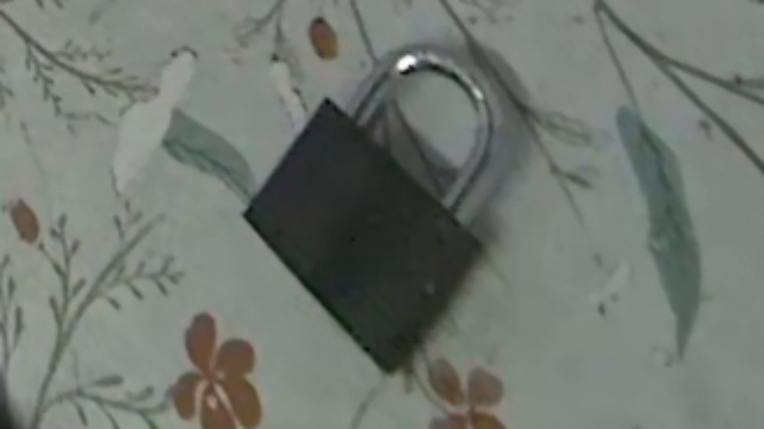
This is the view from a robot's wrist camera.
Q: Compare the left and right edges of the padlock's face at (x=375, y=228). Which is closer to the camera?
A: The right edge.
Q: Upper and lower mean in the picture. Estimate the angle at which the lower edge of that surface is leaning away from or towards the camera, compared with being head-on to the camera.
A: Towards the camera by 19 deg.
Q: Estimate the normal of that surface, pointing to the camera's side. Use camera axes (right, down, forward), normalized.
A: (-0.41, -0.30, -0.86)
